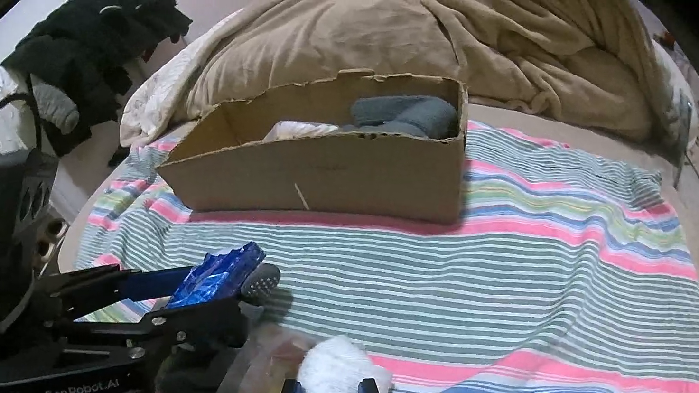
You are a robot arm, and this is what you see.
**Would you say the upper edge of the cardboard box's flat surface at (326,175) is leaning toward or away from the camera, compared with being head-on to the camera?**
Toward

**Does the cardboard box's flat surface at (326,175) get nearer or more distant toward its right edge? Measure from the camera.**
Nearer

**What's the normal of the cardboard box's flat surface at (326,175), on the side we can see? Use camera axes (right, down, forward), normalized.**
(-0.27, 0.71, -0.65)

